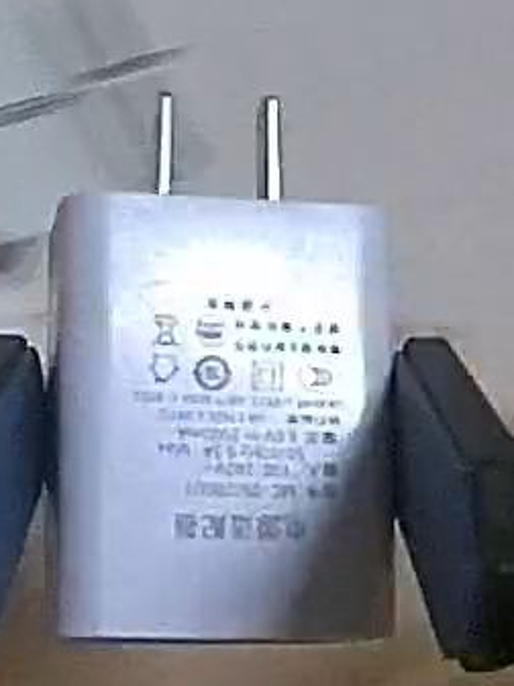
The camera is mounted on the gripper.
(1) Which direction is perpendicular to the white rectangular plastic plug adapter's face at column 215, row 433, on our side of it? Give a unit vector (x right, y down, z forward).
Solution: (0.18, -0.10, -0.98)
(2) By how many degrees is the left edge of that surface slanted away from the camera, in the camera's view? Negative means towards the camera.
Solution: -9
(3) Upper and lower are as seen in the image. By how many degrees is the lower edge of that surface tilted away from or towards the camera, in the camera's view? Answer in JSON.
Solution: {"direction": "towards", "degrees": 2}
